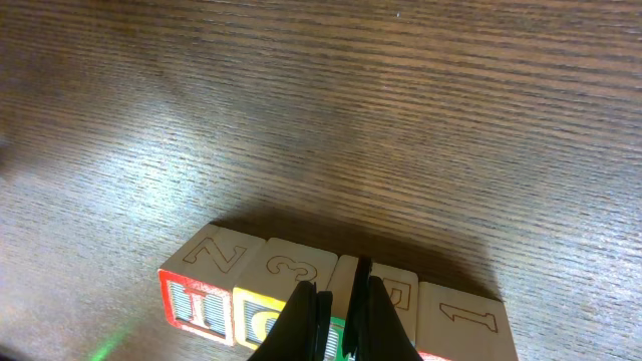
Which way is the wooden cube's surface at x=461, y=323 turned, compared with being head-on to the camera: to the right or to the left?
right

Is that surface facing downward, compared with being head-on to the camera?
no

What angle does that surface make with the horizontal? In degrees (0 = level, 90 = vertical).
88 degrees

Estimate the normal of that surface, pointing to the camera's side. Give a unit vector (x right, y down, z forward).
[0.12, -0.86, -0.50]

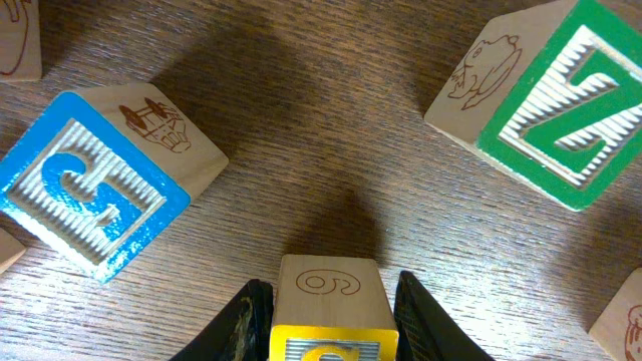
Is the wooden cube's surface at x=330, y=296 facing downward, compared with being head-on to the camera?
no

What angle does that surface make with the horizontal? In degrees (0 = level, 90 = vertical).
90 degrees

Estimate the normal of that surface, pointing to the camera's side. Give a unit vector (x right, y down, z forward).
[0.06, -0.94, -0.32]

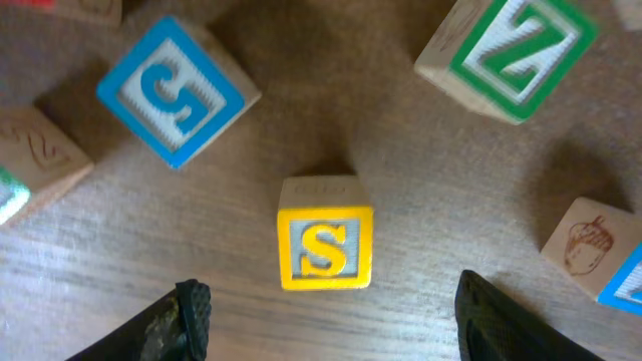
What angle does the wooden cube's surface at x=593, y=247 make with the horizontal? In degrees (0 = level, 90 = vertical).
90 degrees

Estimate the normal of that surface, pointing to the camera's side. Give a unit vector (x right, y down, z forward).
[-0.94, -0.30, -0.12]

